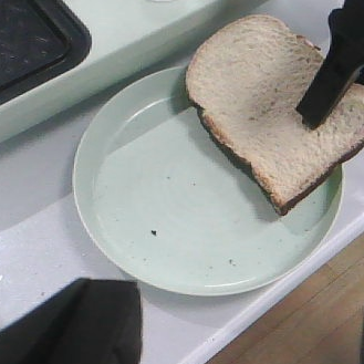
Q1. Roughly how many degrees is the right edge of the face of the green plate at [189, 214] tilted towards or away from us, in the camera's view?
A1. 2 deg towards

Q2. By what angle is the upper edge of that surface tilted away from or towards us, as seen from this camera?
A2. 26 deg away

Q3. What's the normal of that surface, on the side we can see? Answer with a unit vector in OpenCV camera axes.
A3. (-0.05, -0.50, -0.87)

